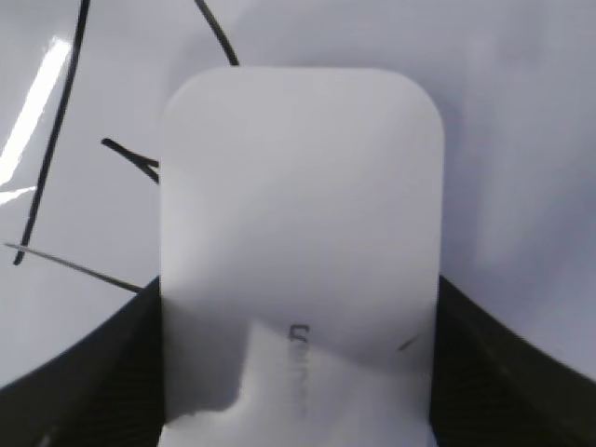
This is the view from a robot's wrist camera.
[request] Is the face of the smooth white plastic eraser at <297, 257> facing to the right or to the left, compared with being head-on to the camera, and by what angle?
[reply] to the left by 2 degrees
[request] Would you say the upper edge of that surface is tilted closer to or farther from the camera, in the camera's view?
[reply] closer to the camera
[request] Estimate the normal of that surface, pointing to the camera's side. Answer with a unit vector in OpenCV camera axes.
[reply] x=-0.03, y=0.08, z=-1.00
